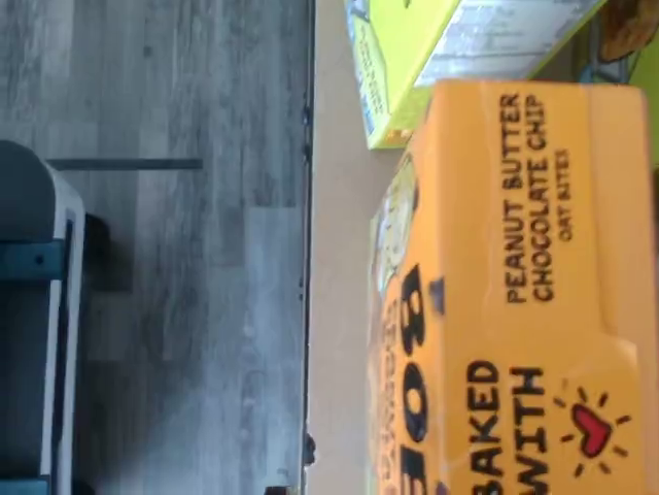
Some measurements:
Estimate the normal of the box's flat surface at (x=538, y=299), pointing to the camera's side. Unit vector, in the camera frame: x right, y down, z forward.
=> (-0.01, -0.17, -0.99)
